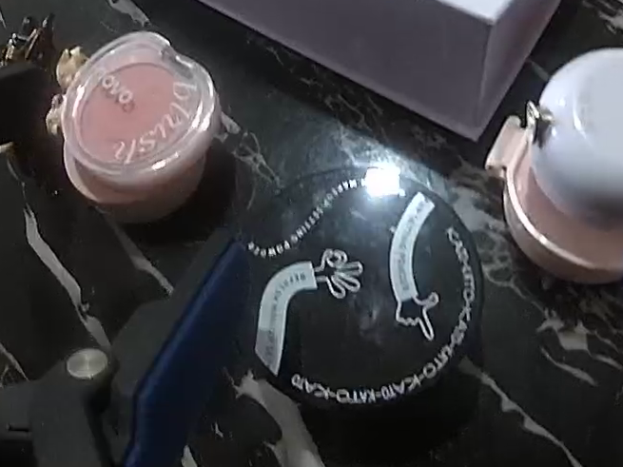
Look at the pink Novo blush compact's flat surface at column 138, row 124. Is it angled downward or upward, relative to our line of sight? Up.
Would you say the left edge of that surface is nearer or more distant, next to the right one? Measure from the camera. More distant.
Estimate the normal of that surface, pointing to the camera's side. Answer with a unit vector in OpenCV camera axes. [-0.20, -0.33, -0.92]
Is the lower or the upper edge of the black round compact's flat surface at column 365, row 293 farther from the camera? Upper.
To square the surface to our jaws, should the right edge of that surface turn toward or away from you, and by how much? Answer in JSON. {"turn": "toward", "degrees": 2}
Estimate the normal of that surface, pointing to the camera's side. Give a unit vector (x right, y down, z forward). [-0.16, -0.35, -0.92]
